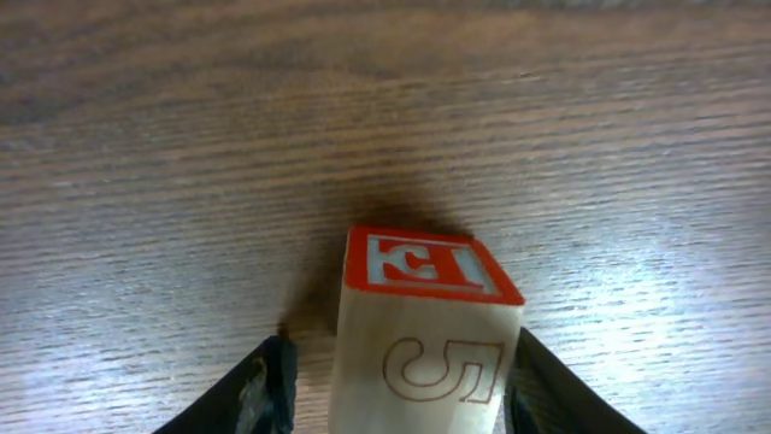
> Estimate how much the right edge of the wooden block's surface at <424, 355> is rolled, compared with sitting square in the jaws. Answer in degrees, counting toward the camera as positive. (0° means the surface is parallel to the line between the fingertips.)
-3
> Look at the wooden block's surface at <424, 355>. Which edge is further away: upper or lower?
the lower edge
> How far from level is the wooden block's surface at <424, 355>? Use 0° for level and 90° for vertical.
3 degrees
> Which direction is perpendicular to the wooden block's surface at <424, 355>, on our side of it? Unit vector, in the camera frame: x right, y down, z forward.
[0.04, 0.23, -0.97]
